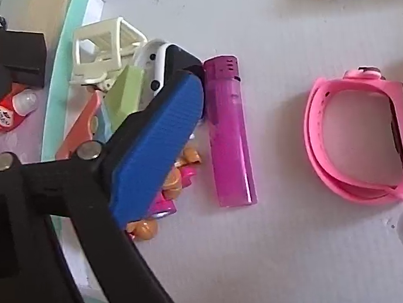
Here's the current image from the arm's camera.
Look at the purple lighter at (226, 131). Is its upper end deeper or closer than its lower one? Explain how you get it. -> Ends: upper (220, 56); lower (237, 206)
Axis, lower to upper (right, down, forward): [-0.05, -0.98, 0.19]
Result: Deeper.
